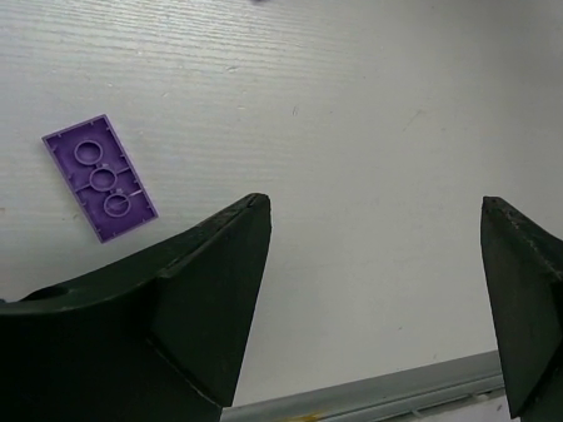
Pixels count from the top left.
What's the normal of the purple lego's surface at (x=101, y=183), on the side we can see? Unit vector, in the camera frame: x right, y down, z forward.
(0.28, 0.15, -0.95)
